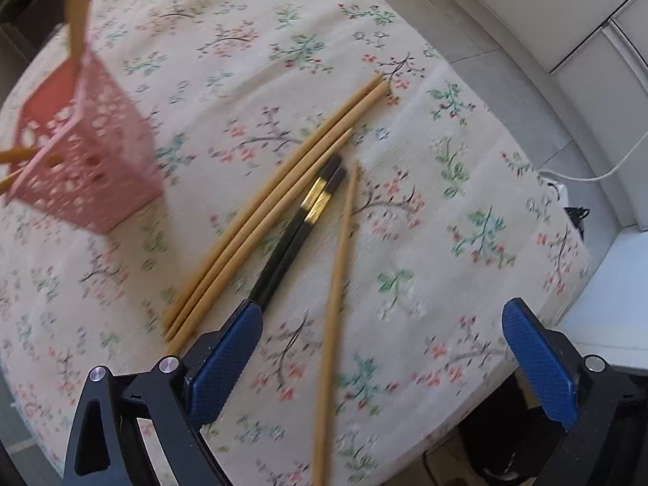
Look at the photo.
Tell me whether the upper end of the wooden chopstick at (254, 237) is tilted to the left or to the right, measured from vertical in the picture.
right

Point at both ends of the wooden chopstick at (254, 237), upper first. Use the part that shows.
(351, 130) and (171, 353)

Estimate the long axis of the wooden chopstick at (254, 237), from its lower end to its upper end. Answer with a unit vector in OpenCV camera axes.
[0.63, -0.77, 0.11]

